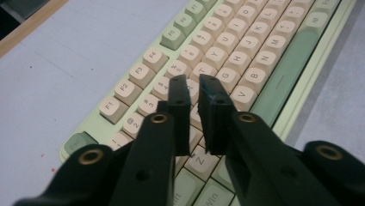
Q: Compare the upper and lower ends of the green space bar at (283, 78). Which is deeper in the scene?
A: the upper end
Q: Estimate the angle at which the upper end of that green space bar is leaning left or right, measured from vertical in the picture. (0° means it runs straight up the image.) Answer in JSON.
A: {"direction": "right", "degrees": 28}
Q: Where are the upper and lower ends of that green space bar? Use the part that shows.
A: (309, 29) and (260, 121)
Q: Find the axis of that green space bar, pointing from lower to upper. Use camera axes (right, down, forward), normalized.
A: x=0.55, y=-0.79, z=0.28
